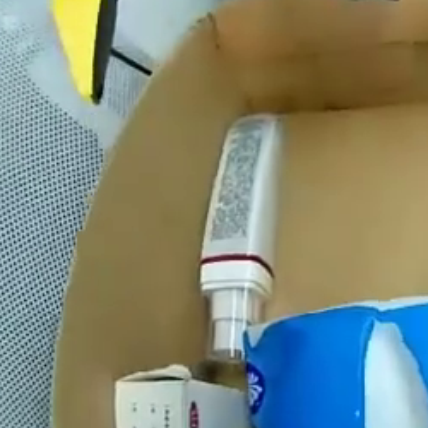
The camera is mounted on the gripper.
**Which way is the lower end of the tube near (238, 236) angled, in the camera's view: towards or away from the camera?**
Towards the camera.

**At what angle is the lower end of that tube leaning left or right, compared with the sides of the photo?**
Left by 6 degrees.

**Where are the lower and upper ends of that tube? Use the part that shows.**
(233, 360) and (259, 113)

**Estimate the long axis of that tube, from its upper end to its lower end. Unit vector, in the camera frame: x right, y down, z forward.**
x=-0.12, y=0.89, z=-0.44

